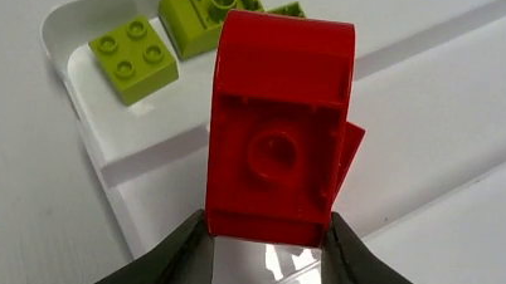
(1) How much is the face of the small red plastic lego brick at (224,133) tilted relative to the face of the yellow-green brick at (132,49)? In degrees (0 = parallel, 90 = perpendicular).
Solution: 37 degrees.
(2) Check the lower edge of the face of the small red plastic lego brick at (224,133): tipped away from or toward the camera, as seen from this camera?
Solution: Away.
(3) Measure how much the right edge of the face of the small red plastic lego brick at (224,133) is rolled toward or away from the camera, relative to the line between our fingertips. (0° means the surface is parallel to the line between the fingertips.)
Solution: 5 degrees toward.
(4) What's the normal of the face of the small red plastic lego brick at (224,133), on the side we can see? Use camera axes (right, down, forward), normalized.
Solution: (-0.16, 0.28, -0.95)
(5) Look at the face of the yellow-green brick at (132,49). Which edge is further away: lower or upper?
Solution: Upper.
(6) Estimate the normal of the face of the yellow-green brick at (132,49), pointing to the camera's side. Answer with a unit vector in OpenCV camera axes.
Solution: (0.08, -0.30, -0.95)
